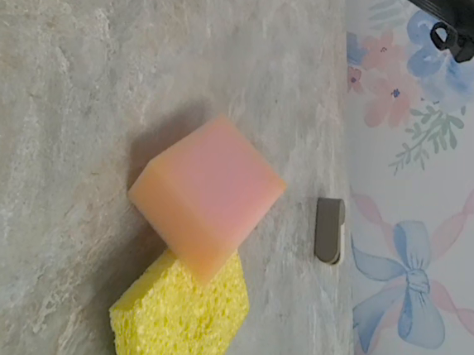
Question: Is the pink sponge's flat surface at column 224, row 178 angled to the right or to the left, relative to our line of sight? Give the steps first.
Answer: Normal (right, down, forward): (0.57, -0.59, -0.57)
Result: right

